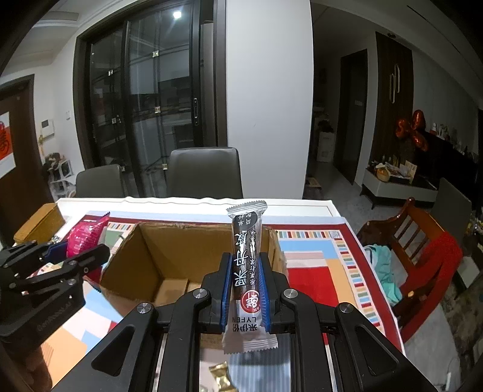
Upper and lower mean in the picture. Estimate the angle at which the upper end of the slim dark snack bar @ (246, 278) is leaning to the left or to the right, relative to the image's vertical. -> 1° right
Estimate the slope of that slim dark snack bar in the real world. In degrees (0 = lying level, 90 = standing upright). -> 21°
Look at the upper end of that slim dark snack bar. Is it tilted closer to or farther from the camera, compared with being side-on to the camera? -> farther
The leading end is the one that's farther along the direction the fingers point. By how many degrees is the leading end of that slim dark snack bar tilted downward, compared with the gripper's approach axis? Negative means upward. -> -38
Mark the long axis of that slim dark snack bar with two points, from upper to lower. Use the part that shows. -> (247, 200) and (245, 354)
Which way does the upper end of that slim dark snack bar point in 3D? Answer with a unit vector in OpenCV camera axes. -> (0.02, -0.76, 0.65)
